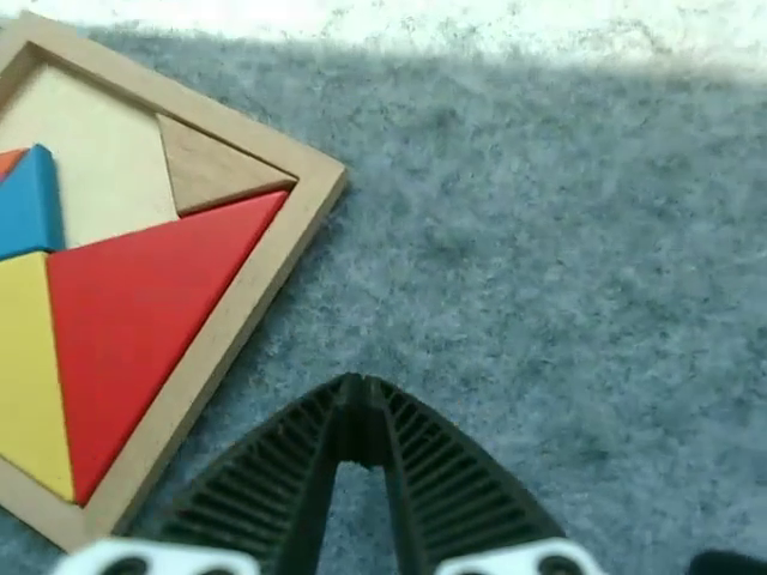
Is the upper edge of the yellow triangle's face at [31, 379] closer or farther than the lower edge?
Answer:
Farther.
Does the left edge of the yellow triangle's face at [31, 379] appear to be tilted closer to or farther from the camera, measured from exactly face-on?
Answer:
Farther from the camera.
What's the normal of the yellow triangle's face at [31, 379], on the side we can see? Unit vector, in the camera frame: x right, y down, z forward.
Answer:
[-0.09, -0.26, -0.96]
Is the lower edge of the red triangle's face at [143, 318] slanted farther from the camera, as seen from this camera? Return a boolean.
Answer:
False
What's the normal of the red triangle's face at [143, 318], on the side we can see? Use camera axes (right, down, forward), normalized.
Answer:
[-0.07, -0.26, -0.96]
